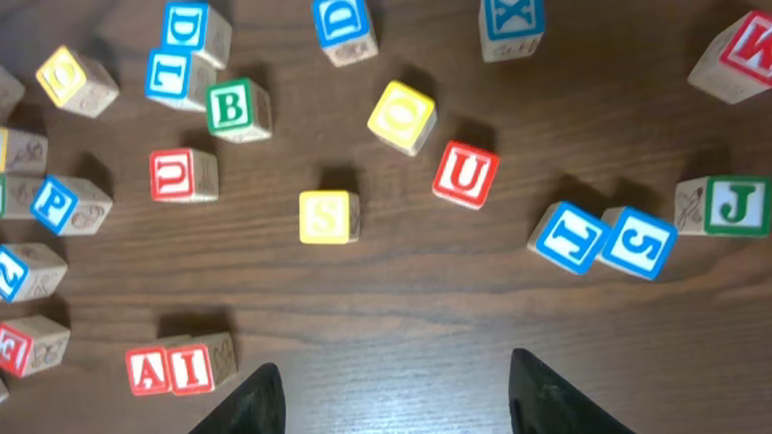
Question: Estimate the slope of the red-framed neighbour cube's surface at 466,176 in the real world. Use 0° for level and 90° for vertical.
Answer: 0 degrees

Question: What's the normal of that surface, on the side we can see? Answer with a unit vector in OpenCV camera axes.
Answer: [-0.16, -0.03, -0.99]

